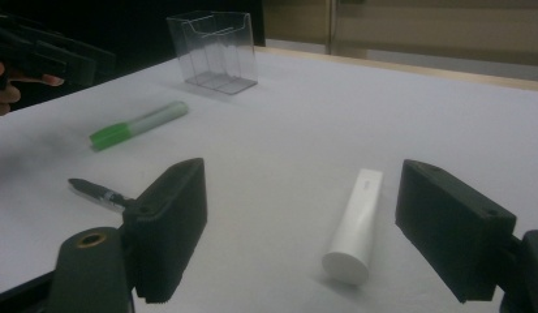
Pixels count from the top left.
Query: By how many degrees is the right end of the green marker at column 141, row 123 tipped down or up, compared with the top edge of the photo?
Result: 22 degrees up
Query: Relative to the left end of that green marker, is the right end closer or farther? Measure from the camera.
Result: Farther
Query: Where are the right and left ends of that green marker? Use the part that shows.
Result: column 186, row 105 and column 92, row 143
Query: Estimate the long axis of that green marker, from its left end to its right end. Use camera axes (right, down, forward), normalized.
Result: [0.74, -0.44, 0.51]
